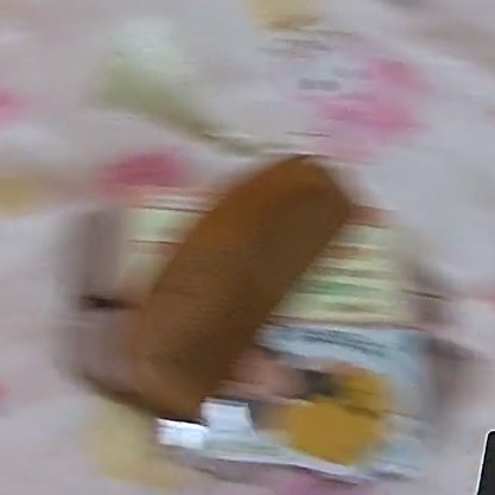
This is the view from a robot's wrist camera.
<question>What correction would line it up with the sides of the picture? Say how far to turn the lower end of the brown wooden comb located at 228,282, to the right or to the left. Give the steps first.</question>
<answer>Ends: lower 139,402; upper 323,165
Result: Turn it 38° to the right.</answer>
